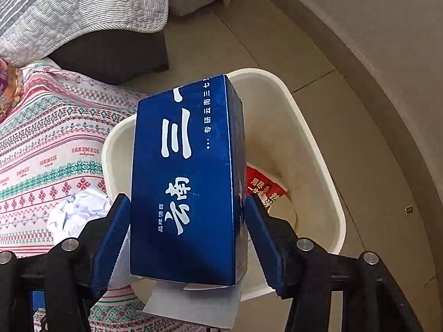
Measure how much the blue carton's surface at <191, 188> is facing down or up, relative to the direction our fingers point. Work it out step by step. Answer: Normal (right, down, forward): x=-0.27, y=-0.25, z=-0.93
Fingers: x=-0.13, y=-0.36, z=0.92
Result: Up by 37 deg.
